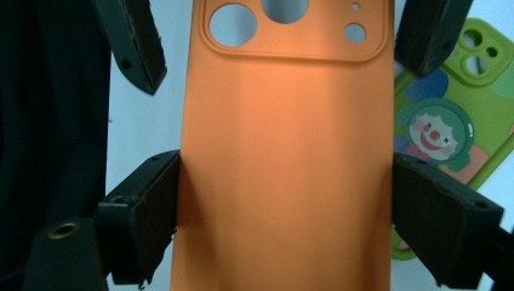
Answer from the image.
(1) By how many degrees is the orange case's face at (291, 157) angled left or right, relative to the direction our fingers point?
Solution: left by 1 degree
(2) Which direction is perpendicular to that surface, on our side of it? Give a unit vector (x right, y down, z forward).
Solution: [0.00, -0.09, -1.00]
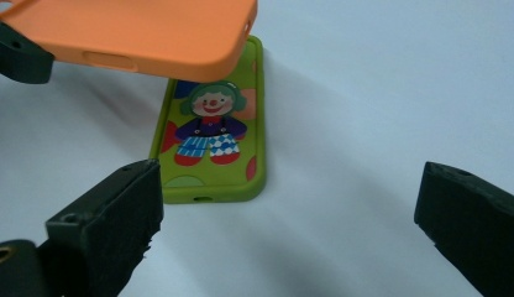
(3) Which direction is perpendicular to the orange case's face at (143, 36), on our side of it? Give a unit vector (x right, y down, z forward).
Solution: [-0.01, -0.58, -0.82]
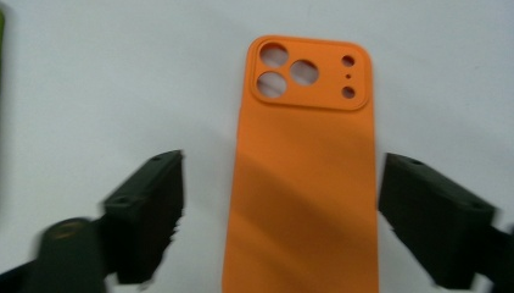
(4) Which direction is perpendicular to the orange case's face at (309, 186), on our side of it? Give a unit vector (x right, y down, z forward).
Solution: [0.03, -0.23, -0.97]
